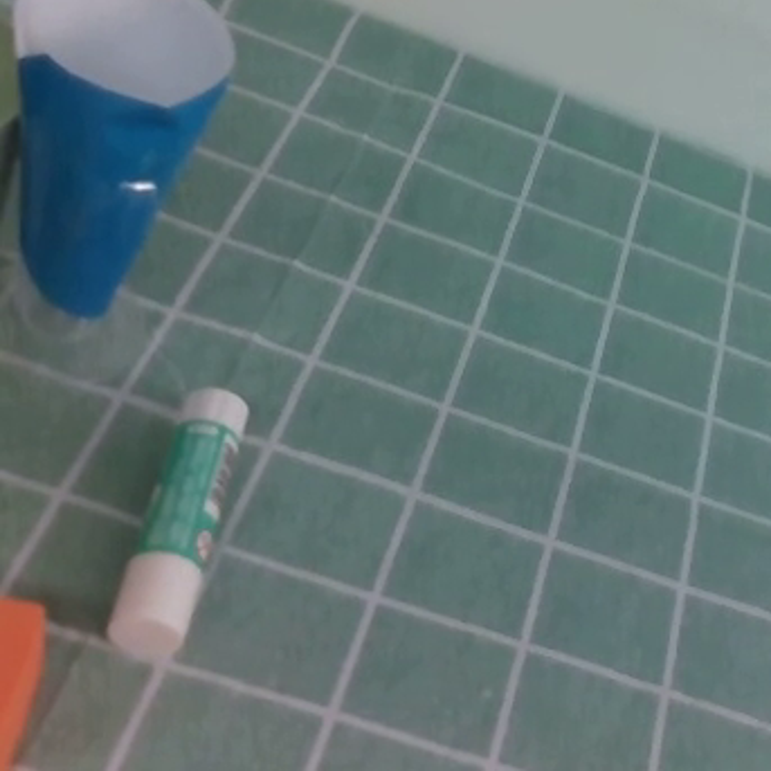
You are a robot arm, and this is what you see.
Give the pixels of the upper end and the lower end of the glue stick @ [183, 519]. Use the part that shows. [221, 389] and [142, 657]
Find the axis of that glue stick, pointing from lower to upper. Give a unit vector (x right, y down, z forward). x=0.12, y=-0.75, z=0.65
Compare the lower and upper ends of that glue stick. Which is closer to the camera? The lower end.
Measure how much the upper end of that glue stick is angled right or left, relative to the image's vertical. 16° right.
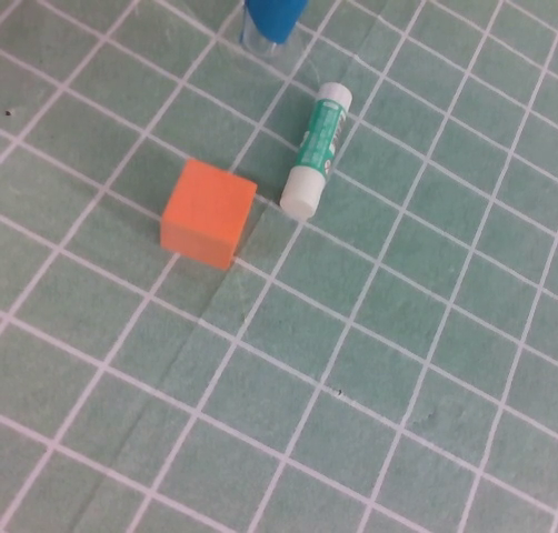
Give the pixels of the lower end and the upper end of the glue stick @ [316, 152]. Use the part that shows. [294, 217] and [338, 84]
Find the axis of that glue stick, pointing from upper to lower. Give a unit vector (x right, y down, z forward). x=-0.29, y=0.87, z=-0.41
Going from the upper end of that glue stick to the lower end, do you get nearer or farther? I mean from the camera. Nearer.
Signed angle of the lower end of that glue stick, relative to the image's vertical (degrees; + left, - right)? 18
